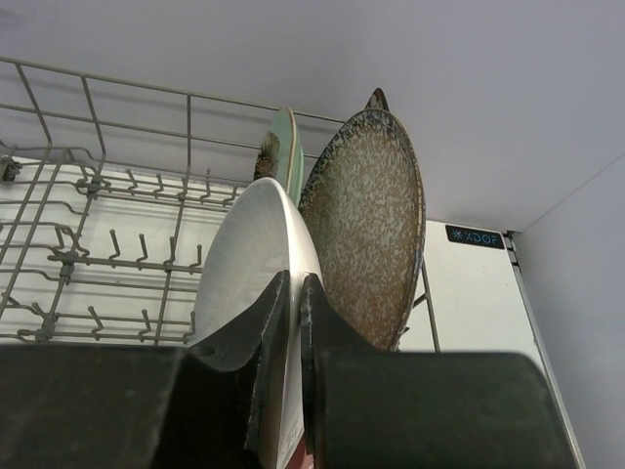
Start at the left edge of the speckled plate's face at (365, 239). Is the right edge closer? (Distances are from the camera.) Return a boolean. true
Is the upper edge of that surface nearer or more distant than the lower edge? more distant
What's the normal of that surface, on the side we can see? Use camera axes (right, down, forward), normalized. x=-0.93, y=-0.20, z=-0.31
